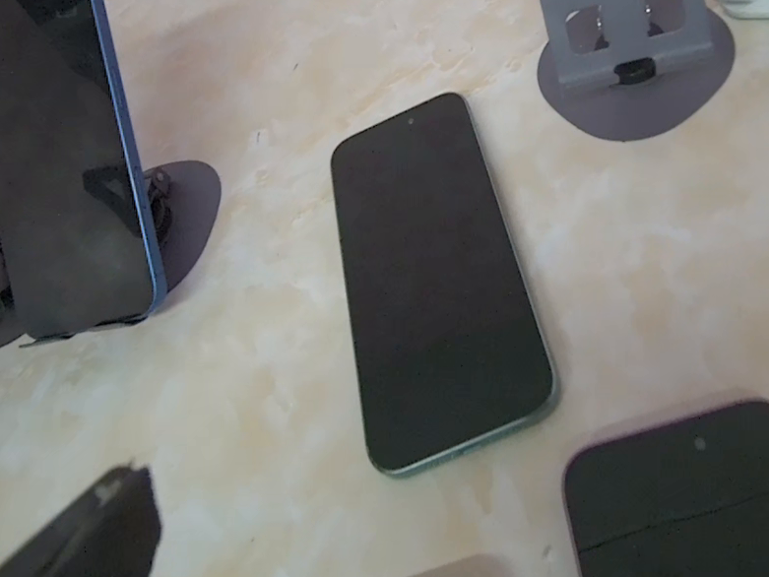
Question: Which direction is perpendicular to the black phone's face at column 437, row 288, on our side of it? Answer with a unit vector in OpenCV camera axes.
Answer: [-0.42, -0.42, -0.80]

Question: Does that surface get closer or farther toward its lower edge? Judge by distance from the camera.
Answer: Closer

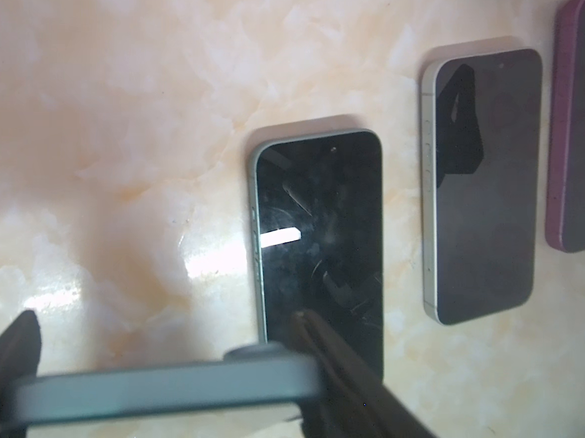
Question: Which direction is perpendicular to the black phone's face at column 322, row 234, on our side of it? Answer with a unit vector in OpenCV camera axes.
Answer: [0.49, 0.32, -0.81]

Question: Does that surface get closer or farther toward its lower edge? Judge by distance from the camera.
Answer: Farther

